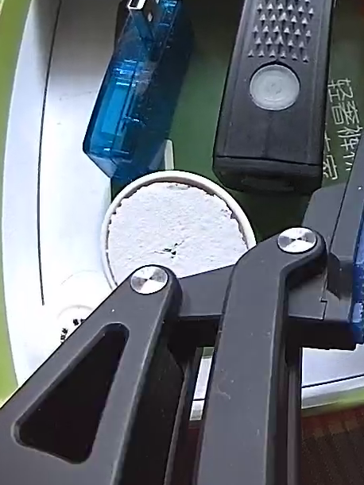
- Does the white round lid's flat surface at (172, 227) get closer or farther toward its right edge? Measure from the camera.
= Closer
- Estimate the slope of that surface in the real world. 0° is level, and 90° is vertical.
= 1°
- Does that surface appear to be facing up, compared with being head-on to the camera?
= Yes
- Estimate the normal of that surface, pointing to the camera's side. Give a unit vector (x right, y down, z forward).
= [-0.27, -0.20, -0.94]
